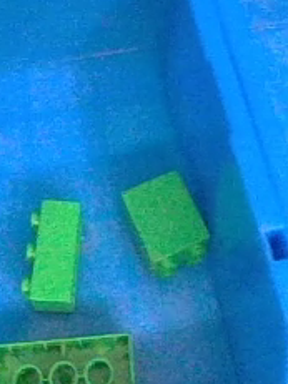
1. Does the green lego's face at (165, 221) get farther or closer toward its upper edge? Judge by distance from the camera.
Farther
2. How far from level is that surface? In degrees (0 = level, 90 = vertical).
2°
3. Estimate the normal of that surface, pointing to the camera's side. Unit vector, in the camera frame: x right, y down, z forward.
[0.00, -0.29, -0.96]
